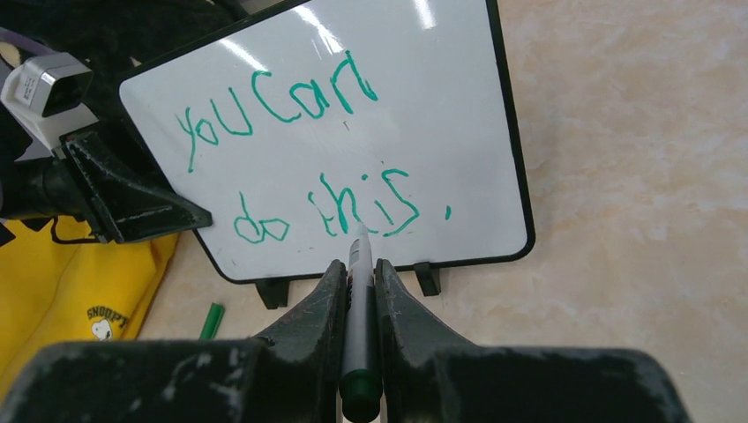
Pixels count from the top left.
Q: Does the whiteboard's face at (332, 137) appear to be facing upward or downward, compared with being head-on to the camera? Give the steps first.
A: Normal (right, down, forward): [-0.25, 0.51, -0.82]
Result: down
